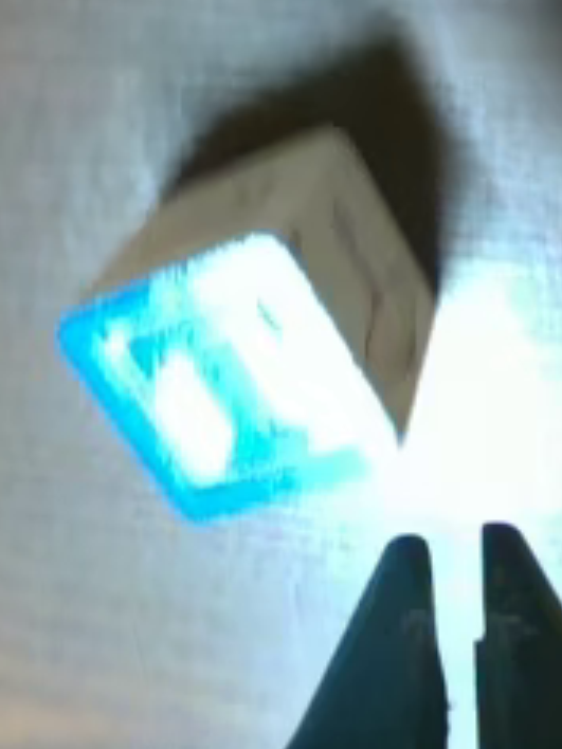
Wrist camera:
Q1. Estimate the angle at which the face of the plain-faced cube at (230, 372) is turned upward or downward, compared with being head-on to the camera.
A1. down by 31°

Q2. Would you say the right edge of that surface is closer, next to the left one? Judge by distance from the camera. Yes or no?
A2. yes

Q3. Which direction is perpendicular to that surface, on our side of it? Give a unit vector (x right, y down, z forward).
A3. (-0.24, 0.50, -0.83)

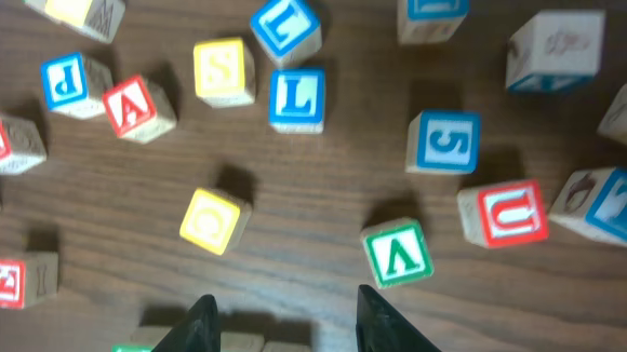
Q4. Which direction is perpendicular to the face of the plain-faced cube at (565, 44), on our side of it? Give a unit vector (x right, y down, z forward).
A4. (-0.06, -0.04, -1.00)

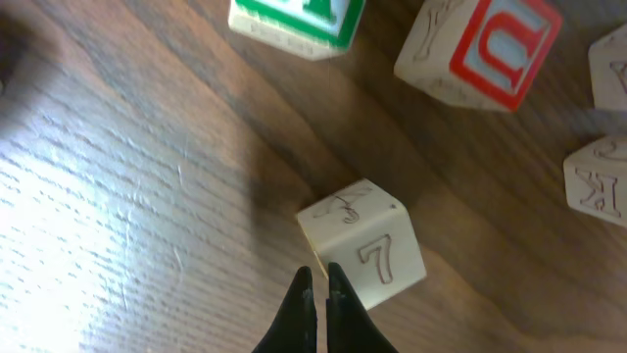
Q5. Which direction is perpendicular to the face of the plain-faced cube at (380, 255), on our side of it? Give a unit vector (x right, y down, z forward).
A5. (0.30, 0.18, -0.94)

